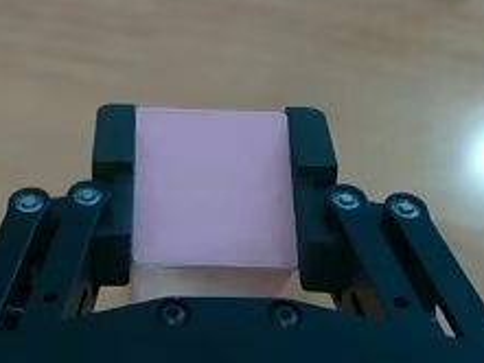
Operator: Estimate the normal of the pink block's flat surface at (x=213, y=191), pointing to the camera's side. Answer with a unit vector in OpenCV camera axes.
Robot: x=0.12, y=-0.49, z=-0.86
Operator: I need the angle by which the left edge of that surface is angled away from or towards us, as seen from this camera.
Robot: towards by 6°
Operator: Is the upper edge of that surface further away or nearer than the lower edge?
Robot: further away
